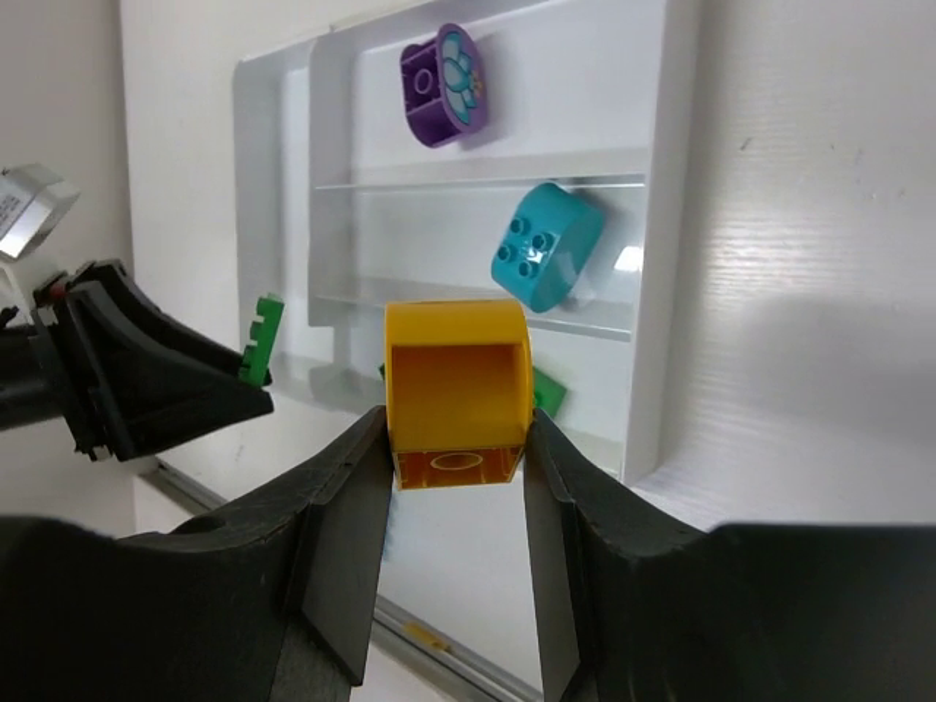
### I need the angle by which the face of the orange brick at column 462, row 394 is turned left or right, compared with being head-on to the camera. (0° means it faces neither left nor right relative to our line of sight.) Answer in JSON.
{"direction": "right", "degrees": 7}

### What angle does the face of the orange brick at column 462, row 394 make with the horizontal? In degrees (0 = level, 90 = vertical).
50 degrees

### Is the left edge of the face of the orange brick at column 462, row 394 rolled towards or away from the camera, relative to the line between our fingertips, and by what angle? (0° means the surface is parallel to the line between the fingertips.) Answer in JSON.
{"direction": "towards", "degrees": 9}

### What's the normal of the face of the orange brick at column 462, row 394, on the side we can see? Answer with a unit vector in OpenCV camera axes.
[0.13, -0.09, -0.99]

